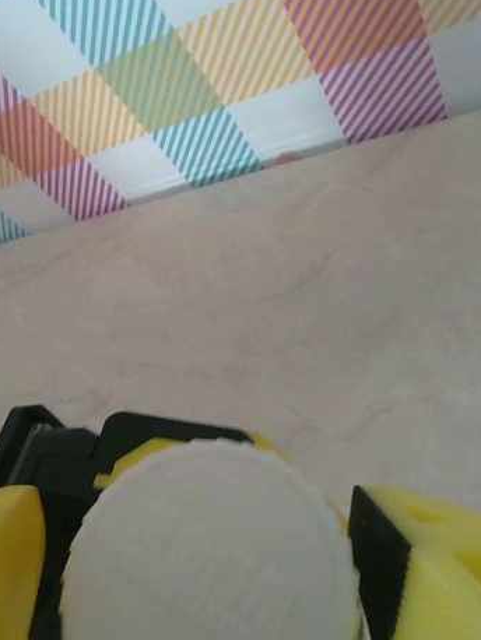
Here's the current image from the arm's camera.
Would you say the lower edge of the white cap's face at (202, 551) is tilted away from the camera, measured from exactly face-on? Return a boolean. False
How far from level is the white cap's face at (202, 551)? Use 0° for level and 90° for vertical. 23 deg
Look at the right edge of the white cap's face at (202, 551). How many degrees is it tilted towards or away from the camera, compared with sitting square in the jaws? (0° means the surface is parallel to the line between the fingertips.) Towards the camera by 9 deg
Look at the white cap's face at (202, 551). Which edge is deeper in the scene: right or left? The left edge
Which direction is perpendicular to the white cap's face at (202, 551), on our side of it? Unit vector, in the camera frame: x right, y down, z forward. [-0.11, -0.62, -0.78]
